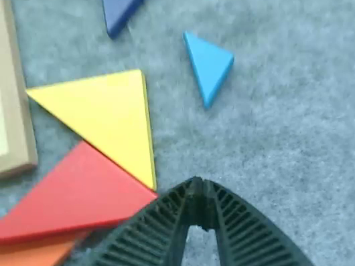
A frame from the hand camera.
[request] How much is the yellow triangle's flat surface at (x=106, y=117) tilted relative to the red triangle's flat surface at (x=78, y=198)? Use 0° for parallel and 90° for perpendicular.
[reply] 11°.
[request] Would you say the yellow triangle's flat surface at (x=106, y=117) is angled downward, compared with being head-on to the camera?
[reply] No.
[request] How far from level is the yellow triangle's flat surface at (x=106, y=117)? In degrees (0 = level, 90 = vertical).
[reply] 1°.
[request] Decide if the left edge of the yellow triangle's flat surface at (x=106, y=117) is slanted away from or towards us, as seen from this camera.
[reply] Away from us.
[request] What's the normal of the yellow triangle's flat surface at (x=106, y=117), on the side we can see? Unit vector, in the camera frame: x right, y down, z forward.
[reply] [-0.20, -0.24, -0.95]
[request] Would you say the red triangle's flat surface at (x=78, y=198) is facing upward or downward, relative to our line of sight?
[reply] Upward.
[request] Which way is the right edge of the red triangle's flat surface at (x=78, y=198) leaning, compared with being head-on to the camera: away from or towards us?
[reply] Towards us.
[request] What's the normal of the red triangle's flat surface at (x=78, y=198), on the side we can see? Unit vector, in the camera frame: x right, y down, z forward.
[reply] [-0.20, -0.42, -0.89]
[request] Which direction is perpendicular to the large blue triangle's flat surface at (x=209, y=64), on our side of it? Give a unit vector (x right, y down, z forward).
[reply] [-0.18, -0.22, -0.96]
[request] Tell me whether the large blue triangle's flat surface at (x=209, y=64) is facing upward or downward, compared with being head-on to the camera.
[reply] Upward.
